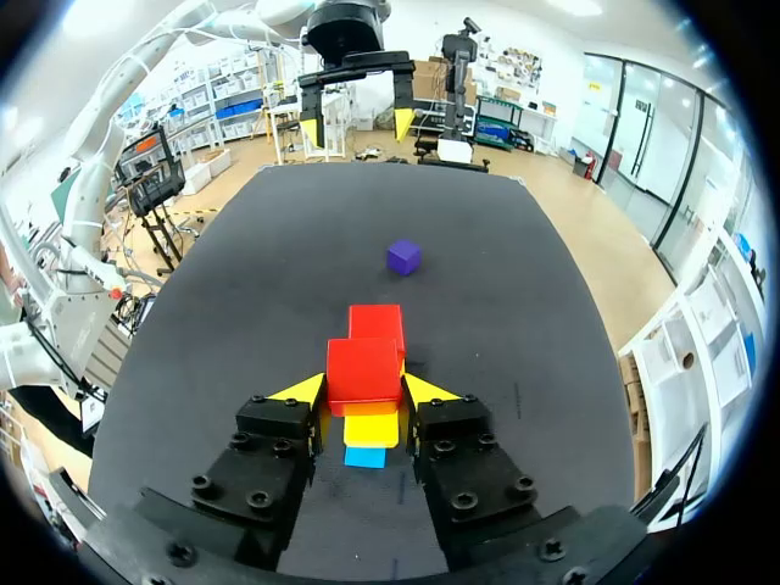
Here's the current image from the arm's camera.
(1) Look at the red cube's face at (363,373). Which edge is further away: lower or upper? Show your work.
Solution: Normal (right, down, forward): (0.03, -0.59, -0.81)
Result: Upper
